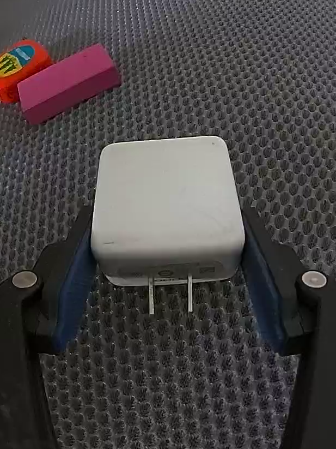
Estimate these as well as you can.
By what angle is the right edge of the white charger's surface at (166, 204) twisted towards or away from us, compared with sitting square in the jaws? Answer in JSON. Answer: {"direction": "towards", "degrees": 6}
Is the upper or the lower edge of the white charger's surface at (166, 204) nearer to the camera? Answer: The lower edge.
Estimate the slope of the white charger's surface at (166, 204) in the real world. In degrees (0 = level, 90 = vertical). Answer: 5 degrees.
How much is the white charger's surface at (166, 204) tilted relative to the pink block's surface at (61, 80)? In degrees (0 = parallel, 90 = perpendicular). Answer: 7 degrees.
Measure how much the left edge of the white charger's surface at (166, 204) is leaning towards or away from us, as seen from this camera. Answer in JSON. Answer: {"direction": "away", "degrees": 7}
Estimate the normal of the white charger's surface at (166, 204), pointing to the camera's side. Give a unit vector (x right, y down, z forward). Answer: (-0.10, -0.42, -0.90)
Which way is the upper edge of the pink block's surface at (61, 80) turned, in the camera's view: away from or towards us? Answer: Away.
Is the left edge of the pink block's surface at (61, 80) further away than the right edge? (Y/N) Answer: Y
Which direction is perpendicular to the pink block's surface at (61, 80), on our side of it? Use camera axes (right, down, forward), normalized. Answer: (-0.14, -0.31, -0.94)
